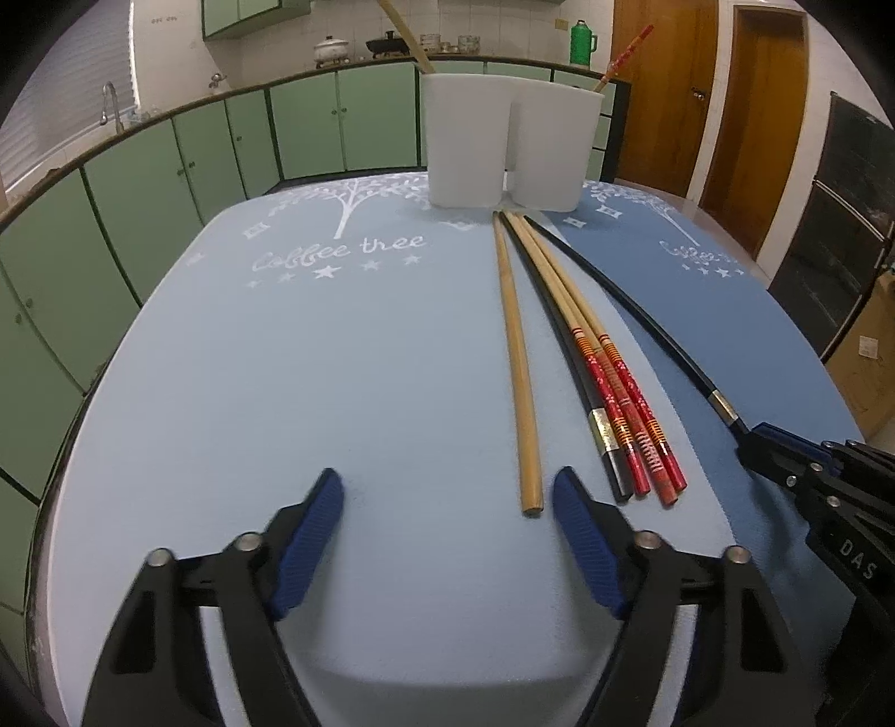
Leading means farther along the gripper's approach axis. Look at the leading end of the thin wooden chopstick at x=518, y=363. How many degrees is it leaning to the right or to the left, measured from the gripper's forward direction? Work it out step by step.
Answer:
Ends: upper x=494, y=213; lower x=533, y=515
Axis, lower to upper (right, down, forward): [0.04, -0.75, 0.66]
Fingers: [-0.01, -0.22, 0.98]
Result: 3 degrees right
